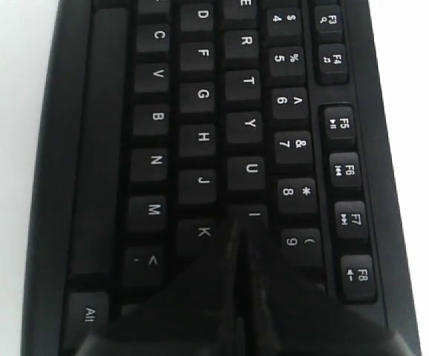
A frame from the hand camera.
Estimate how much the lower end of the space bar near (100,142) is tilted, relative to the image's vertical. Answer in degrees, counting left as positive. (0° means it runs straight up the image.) 5
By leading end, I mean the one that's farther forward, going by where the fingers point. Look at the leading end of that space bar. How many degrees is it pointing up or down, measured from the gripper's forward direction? 54 degrees up
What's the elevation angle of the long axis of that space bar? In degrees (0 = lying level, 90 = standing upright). 0 degrees
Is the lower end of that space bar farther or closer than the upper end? closer
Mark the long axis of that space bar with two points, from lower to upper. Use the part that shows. (87,275) and (112,6)
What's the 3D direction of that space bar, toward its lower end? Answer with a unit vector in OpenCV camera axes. [0.00, 0.97, -0.23]
